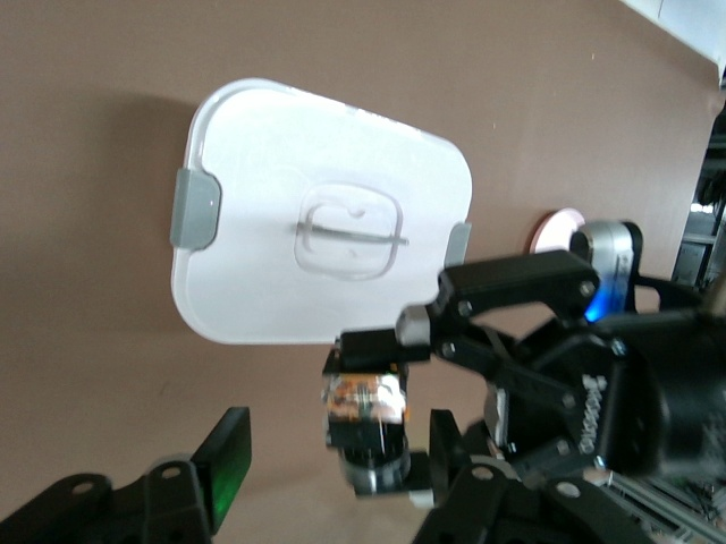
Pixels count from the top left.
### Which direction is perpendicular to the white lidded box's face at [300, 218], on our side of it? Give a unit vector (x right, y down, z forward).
[0.55, 0.23, -0.81]

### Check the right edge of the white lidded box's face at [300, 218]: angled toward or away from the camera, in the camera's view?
away from the camera

